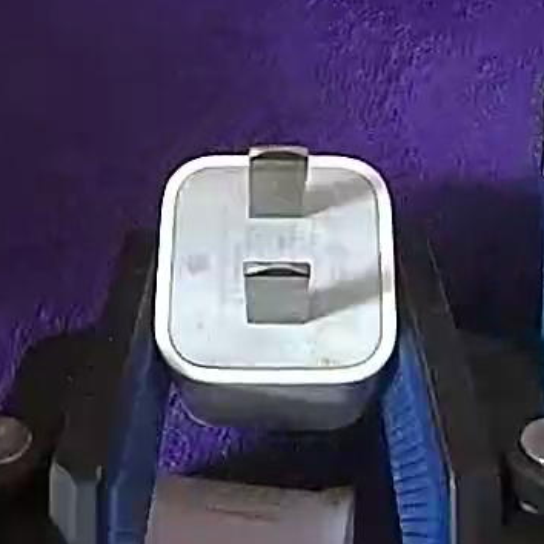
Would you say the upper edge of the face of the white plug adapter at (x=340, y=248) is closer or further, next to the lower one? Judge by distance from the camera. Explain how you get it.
Normal (right, down, forward): [-0.03, -0.33, -0.95]
Result: further
